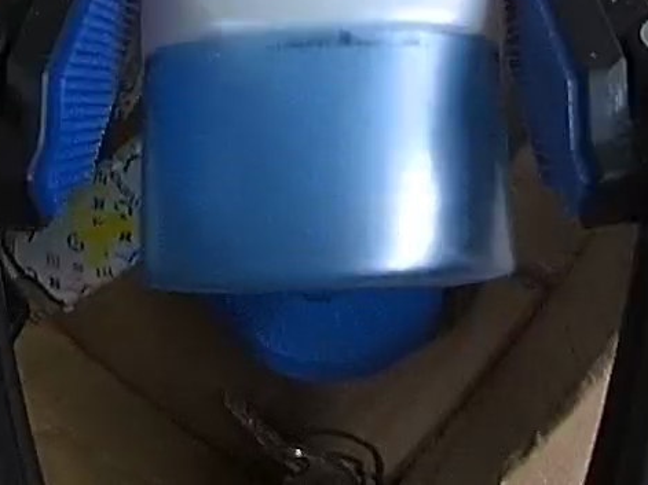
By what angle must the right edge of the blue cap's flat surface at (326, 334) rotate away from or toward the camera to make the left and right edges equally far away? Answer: turn it 10 degrees away from the camera
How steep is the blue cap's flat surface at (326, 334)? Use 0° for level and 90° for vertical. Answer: 5 degrees
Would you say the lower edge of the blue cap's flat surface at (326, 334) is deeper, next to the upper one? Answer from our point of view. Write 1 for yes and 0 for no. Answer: 1
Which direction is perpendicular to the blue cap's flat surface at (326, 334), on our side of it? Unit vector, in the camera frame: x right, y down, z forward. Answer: (-0.18, 0.20, -0.96)
